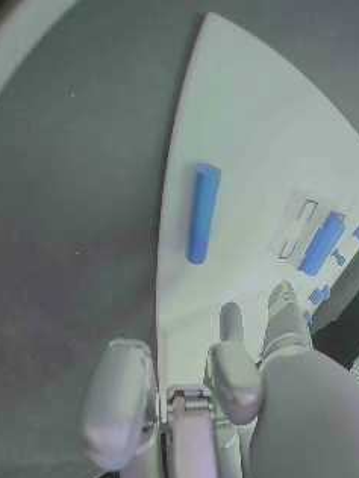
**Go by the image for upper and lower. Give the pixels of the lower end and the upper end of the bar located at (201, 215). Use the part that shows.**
(195, 264) and (210, 165)

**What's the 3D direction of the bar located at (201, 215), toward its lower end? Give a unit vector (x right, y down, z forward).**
(-0.06, 0.83, 0.56)

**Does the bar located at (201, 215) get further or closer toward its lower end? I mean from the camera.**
Further.

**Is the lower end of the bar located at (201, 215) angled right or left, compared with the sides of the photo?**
Left.

